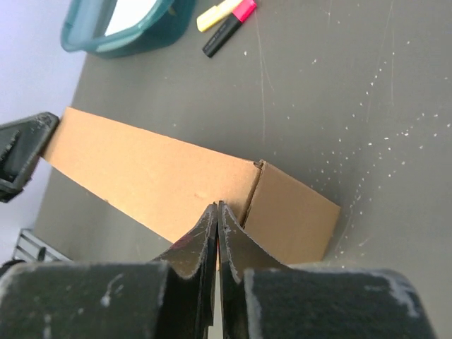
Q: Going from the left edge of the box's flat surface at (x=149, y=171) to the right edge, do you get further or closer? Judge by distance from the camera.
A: Closer
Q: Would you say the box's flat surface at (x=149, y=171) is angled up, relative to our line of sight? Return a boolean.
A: True
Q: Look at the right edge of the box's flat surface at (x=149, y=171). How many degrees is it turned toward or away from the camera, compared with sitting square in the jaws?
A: Toward by 32°
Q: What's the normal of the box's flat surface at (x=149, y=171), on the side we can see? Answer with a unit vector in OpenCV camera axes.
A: x=-0.51, y=-0.32, z=-0.80
